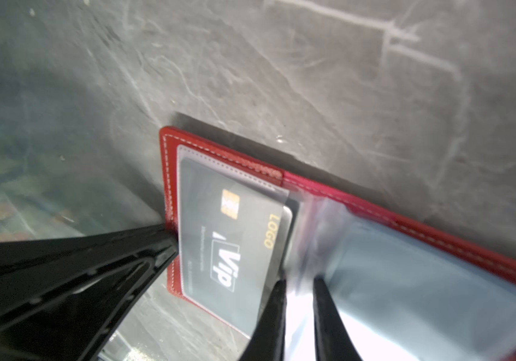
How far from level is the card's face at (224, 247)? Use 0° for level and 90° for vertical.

4°

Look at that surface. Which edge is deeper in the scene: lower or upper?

lower

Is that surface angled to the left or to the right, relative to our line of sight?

left

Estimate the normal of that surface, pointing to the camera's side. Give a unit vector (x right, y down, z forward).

[-0.46, 0.30, -0.84]

